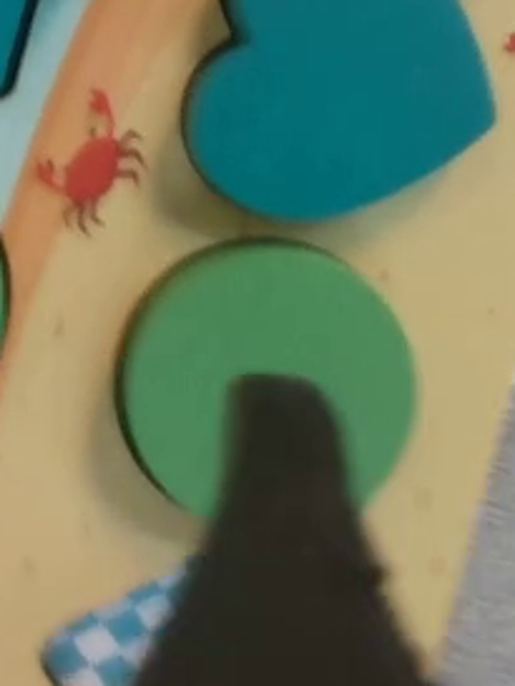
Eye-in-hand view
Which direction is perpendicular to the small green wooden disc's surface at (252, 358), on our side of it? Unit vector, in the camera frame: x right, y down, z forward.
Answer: x=0.17, y=0.23, z=-0.96
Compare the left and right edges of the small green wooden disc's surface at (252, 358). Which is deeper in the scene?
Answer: right
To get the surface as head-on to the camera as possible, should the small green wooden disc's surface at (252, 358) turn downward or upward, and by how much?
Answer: turn it up by 14 degrees
